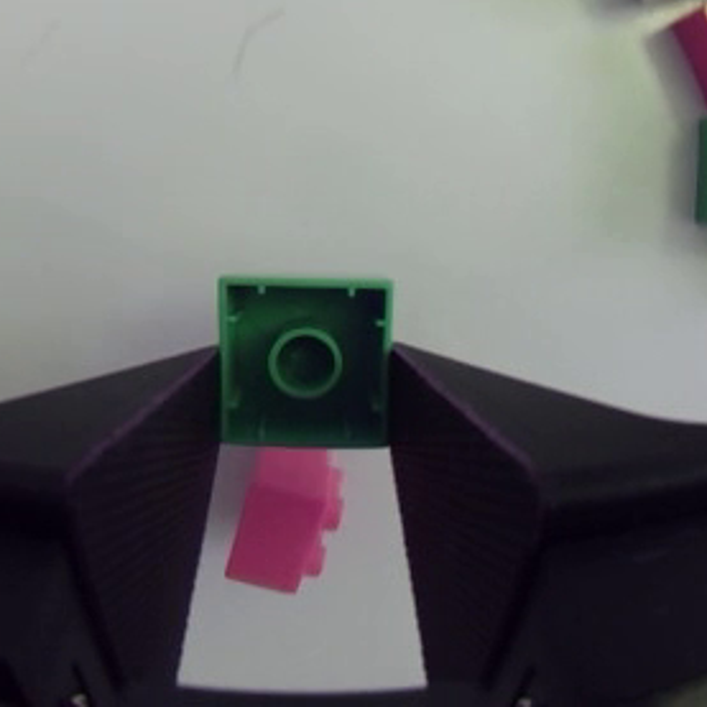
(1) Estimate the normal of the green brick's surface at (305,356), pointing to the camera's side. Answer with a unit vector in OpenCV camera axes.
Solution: x=-0.03, y=0.28, z=-0.96
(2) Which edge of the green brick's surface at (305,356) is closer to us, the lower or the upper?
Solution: upper
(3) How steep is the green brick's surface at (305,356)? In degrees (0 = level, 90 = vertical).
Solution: 3 degrees
